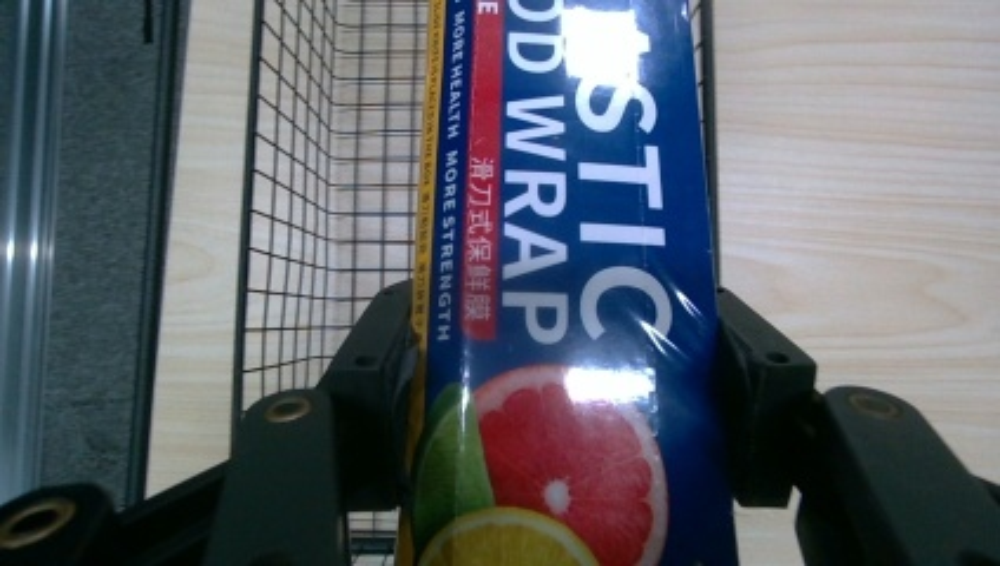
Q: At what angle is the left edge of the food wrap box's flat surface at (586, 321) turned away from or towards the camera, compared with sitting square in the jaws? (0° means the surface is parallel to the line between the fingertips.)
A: Towards the camera by 4°.
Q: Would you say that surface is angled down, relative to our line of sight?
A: No.
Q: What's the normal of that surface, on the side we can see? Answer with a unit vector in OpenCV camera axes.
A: x=0.07, y=-0.27, z=-0.96
